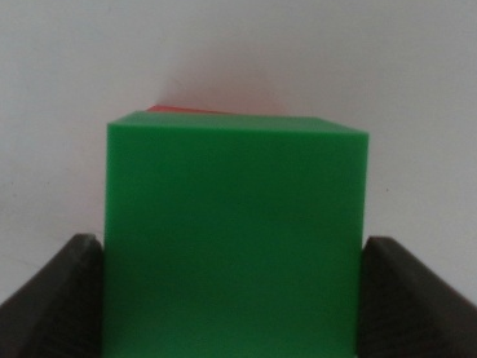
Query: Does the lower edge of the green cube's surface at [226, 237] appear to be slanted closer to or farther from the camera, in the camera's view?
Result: Farther.
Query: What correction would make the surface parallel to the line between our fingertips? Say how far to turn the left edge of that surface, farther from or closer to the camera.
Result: Turn it 1° farther from the camera.
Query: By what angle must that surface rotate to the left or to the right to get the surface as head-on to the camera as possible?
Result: Turn it 4° left.
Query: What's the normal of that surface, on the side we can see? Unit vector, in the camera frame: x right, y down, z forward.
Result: [0.10, 0.12, -0.99]
